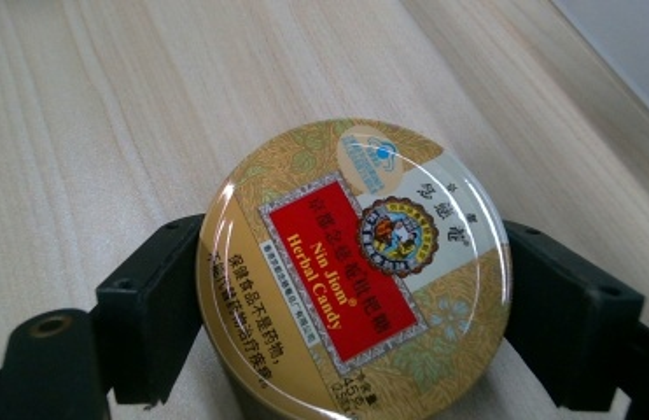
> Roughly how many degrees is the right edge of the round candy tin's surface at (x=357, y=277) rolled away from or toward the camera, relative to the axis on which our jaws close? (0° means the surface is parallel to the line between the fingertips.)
2° toward the camera
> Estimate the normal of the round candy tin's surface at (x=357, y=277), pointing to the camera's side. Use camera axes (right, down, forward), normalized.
(0.02, -0.28, -0.96)
